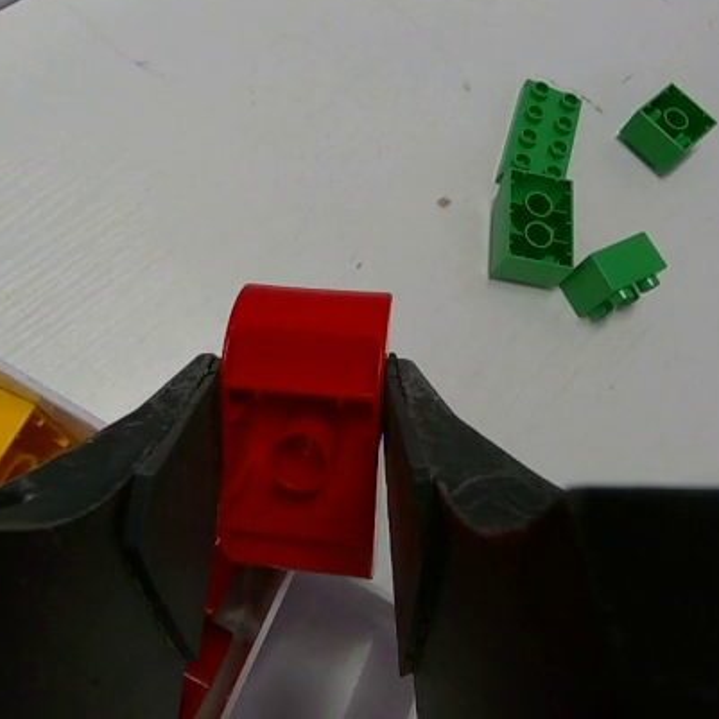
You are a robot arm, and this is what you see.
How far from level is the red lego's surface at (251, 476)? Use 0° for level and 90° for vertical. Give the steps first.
Normal (right, down, forward): x=-0.04, y=0.06, z=-1.00
Up: x=0.19, y=-0.31, z=-0.93
Result: 26 degrees
